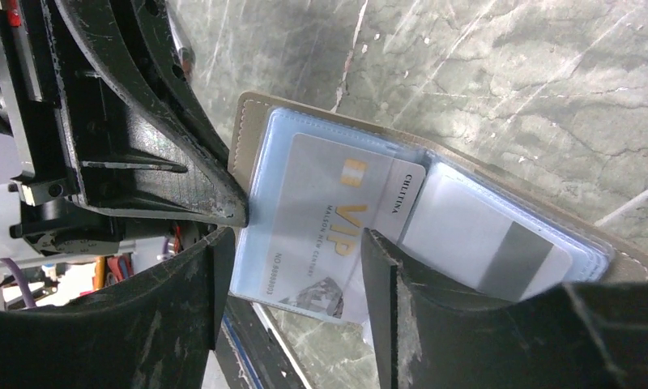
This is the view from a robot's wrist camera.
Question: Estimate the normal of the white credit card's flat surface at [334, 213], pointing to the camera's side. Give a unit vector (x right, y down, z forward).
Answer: (-0.17, 0.41, -0.90)

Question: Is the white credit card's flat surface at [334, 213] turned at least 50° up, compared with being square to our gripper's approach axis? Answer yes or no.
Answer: No

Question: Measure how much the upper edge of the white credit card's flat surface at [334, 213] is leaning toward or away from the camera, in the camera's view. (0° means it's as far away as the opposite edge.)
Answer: 27° toward

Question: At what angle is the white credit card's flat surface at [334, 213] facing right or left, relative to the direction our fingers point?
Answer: 12° left

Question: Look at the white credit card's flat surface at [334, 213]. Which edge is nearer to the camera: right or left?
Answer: Right

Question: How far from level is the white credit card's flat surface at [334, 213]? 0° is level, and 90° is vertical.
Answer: 45°

